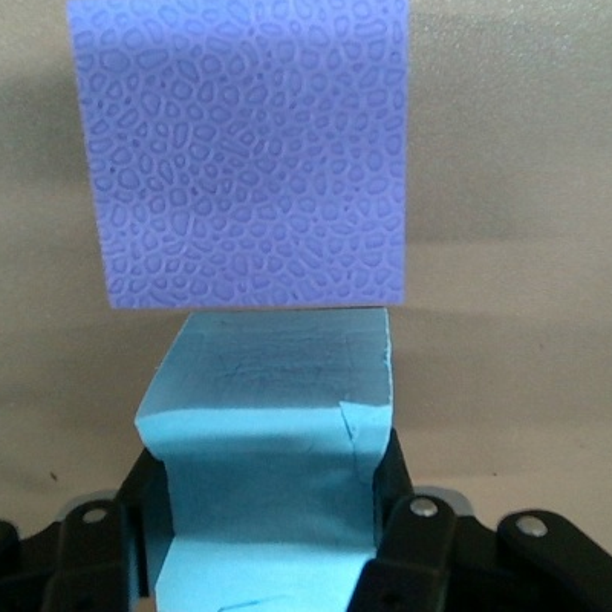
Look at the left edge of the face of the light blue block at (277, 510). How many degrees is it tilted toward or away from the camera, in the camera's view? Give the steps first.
Normal (right, down, forward): (-0.06, 0.33, -0.94)
Result: Away from the camera by 7°.
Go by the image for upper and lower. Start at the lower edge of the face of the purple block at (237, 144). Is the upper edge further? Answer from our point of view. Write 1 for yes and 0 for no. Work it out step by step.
Normal (right, down, forward): (-0.07, 0.40, -0.91)
Result: 0
